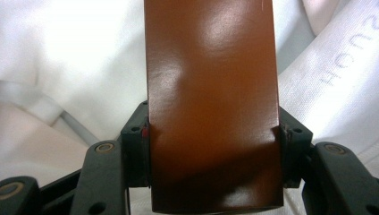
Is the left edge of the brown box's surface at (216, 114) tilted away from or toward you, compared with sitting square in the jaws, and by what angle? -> 3 deg away.
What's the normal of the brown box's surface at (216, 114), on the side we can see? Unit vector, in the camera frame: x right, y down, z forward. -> x=-0.05, y=-0.09, z=-0.99
